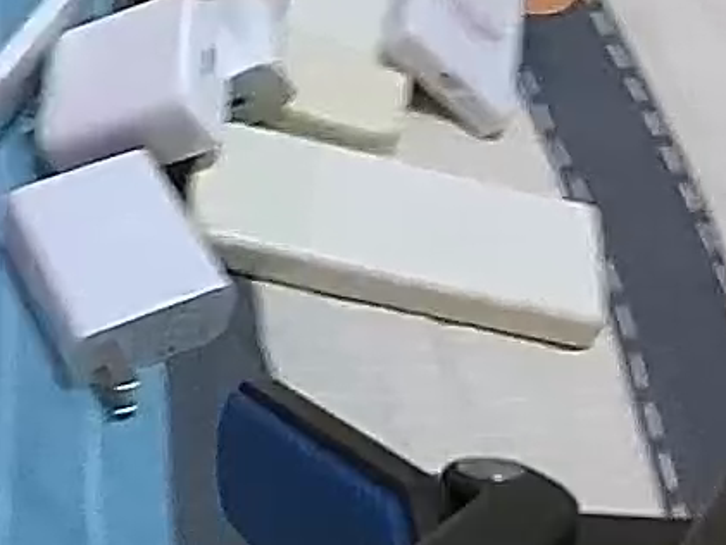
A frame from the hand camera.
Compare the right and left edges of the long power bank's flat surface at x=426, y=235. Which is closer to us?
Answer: the left edge
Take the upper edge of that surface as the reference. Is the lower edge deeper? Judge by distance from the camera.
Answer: no
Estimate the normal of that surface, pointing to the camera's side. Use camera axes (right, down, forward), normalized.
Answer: x=0.28, y=-0.60, z=-0.75
